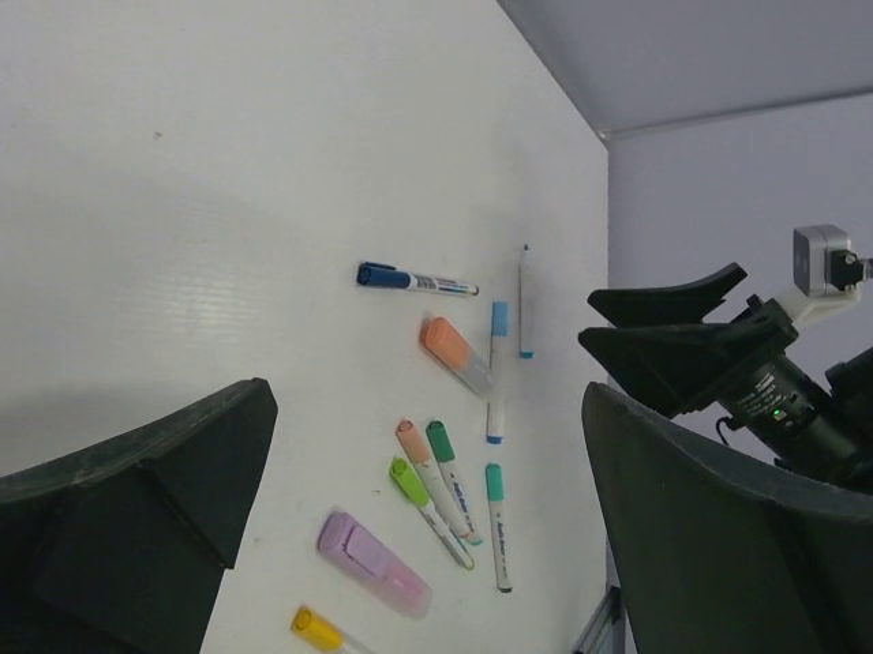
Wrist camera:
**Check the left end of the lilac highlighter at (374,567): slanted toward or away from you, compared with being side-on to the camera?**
Toward.

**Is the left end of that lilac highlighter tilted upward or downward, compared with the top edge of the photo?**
Up.

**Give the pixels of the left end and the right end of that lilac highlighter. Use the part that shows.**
(322,524) and (428,610)

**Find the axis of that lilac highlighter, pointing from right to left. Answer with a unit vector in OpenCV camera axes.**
(-0.37, -0.67, -0.65)

